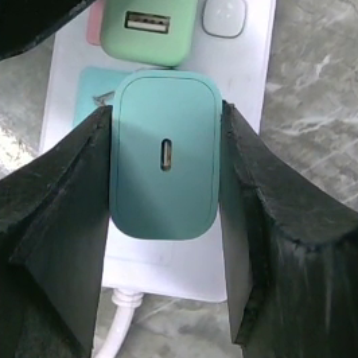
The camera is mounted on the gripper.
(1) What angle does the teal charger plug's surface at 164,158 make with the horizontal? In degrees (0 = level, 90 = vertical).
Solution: 5 degrees
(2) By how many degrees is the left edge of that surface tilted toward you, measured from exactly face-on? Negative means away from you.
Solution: 3
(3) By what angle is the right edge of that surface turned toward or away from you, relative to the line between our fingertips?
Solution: away from me by 6 degrees
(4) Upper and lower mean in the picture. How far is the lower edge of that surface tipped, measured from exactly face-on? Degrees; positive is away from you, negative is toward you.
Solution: 8
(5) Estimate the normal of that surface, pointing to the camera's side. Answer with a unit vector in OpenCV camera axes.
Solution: [0.08, 0.17, -0.98]
